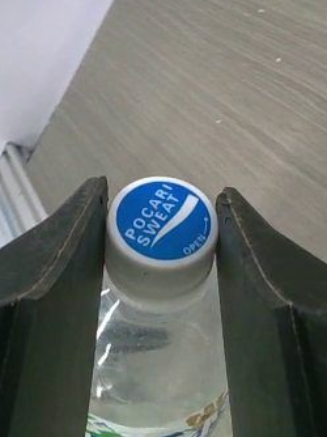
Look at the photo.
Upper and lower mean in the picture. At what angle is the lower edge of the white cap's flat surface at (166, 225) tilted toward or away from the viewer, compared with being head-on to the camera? 35 degrees toward the viewer.
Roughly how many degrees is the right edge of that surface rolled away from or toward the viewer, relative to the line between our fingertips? 2 degrees away from the viewer.
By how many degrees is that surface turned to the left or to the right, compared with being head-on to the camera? 2 degrees to the right.
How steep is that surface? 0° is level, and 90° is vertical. 53 degrees.
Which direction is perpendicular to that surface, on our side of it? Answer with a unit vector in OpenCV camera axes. (0.03, -0.59, -0.81)
